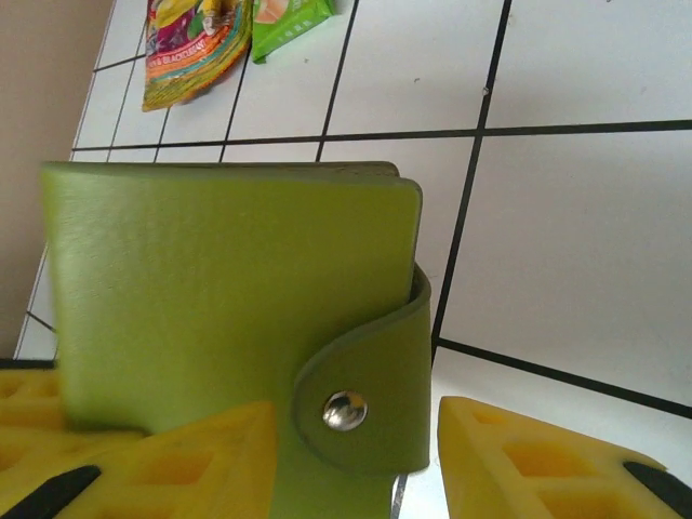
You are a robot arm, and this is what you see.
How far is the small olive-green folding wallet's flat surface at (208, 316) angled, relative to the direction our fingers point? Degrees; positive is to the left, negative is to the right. -3
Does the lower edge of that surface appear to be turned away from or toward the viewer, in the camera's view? Away
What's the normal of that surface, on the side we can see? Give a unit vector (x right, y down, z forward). x=0.03, y=0.20, z=-0.98
